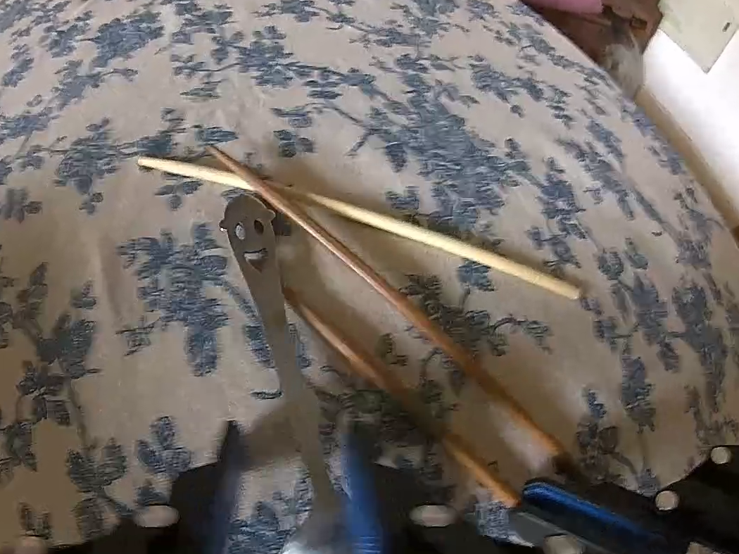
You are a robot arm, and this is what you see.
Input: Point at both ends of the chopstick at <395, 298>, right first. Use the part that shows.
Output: <567, 463> and <209, 146>
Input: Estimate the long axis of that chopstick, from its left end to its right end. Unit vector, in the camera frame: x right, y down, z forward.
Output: (0.75, 0.65, -0.15)
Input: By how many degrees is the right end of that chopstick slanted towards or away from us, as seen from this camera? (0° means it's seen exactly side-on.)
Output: Towards by 6°
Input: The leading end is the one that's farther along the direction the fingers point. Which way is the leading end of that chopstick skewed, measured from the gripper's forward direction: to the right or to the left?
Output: Left
